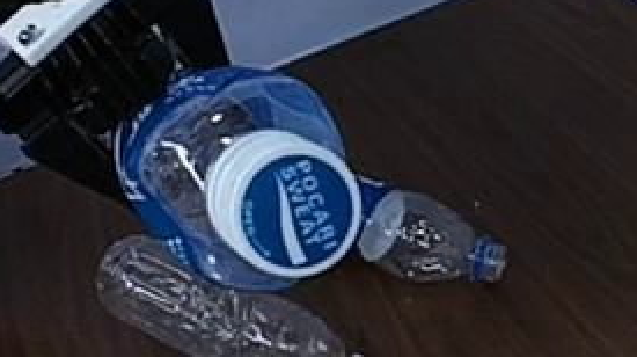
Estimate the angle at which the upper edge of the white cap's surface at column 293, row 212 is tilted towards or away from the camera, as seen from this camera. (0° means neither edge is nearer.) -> towards the camera by 8 degrees
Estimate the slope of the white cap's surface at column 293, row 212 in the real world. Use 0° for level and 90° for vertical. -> 59 degrees
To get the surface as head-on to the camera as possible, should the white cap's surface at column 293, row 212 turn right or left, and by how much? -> turn it left by 15 degrees
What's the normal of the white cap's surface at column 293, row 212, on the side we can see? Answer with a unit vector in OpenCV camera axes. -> x=0.29, y=0.10, z=-0.95
